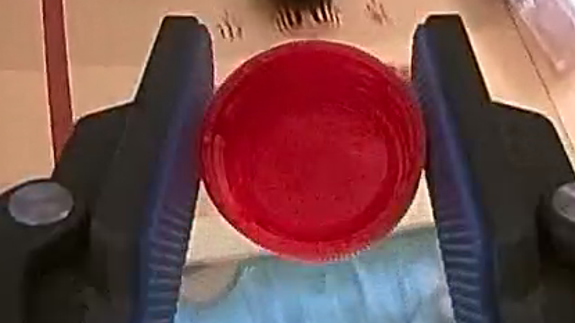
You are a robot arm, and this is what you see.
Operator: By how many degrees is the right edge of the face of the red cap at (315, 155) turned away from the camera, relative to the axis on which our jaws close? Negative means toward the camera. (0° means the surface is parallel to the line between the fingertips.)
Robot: 0
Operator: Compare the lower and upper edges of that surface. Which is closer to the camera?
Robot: Lower
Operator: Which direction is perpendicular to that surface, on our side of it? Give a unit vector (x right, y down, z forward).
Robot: x=-0.01, y=-0.15, z=-0.99
